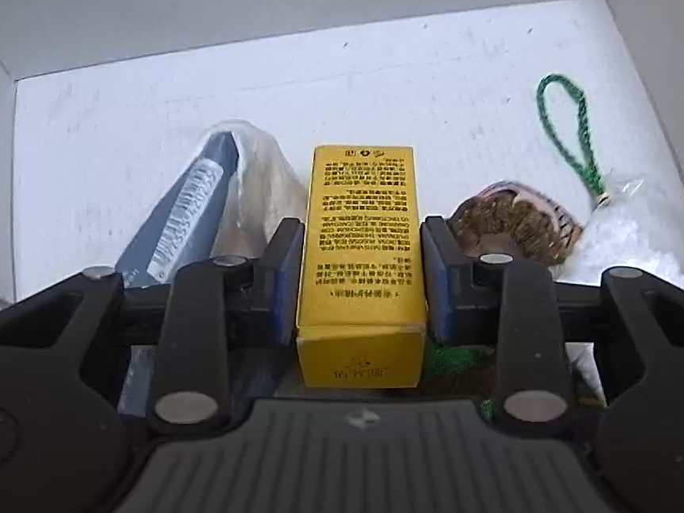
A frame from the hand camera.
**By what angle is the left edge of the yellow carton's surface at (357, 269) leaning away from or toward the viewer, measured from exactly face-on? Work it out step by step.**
Normal (right, down, forward): x=-0.05, y=-0.64, z=-0.77
Result: 2° away from the viewer.

